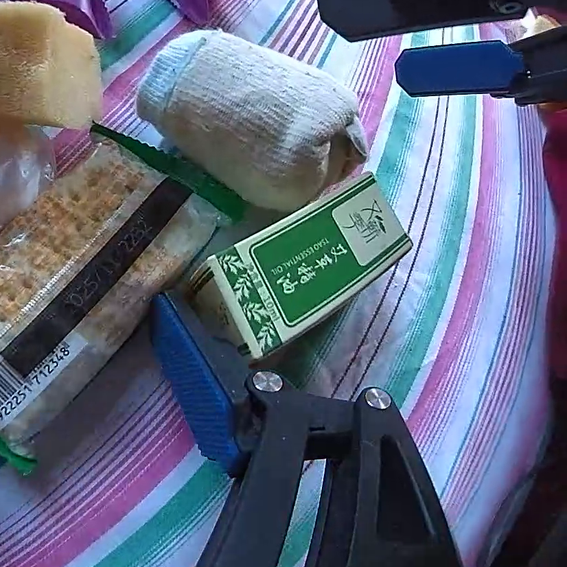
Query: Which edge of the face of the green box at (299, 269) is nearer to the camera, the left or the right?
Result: left
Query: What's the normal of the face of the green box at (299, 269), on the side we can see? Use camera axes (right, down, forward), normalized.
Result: x=0.40, y=-0.27, z=-0.88
